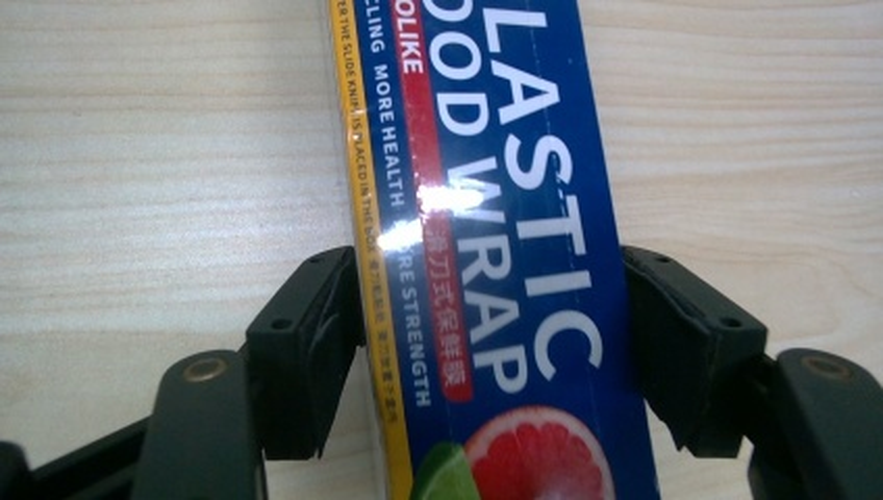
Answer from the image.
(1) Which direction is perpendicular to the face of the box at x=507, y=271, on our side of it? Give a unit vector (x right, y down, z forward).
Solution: x=0.23, y=-0.16, z=-0.96
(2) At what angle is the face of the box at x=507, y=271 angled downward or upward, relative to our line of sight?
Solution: 7 degrees up
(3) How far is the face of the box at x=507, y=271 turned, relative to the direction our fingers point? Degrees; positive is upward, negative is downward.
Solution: 27
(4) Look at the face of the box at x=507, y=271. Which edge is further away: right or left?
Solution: right
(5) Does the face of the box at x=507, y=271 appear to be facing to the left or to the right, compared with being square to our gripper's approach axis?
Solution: right
